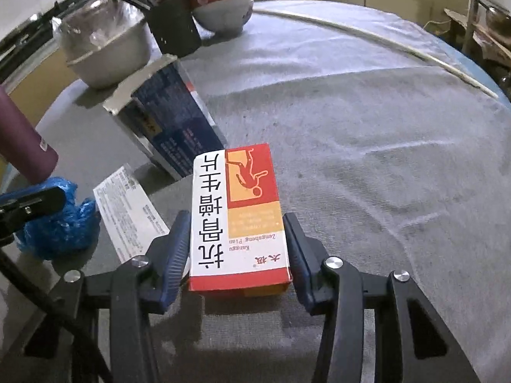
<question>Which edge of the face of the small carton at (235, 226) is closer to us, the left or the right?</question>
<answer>right</answer>
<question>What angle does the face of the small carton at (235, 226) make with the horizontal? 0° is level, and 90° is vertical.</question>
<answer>2°</answer>
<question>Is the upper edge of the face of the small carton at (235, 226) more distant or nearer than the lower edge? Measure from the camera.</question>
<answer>more distant</answer>
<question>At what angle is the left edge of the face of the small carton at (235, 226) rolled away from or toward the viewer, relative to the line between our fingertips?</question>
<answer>away by 11°</answer>
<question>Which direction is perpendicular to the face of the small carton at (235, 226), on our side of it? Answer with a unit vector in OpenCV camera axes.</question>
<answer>[-0.12, -0.50, -0.85]</answer>
